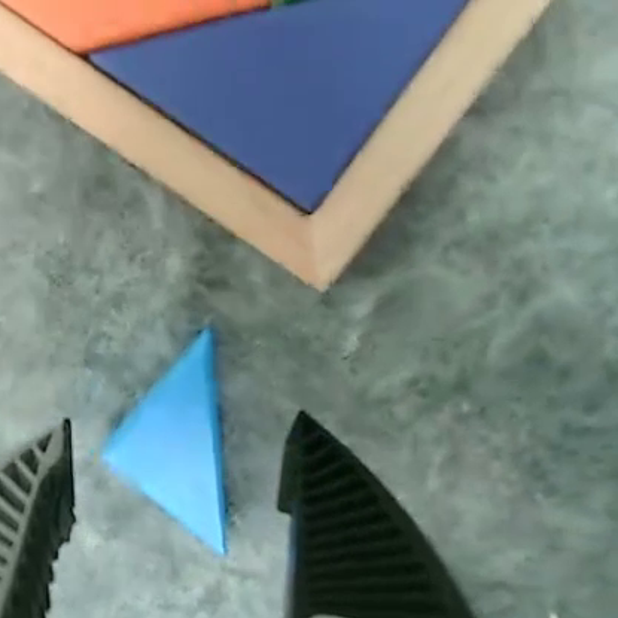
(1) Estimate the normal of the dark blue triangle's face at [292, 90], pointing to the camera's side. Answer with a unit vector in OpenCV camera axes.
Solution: x=0.08, y=0.16, z=-0.98
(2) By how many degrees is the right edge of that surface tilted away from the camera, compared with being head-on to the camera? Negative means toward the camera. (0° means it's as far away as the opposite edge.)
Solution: 3
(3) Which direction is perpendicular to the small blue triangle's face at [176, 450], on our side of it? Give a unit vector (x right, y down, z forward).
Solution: x=0.07, y=0.18, z=-0.98
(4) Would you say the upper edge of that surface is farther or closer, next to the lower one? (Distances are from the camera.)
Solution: closer
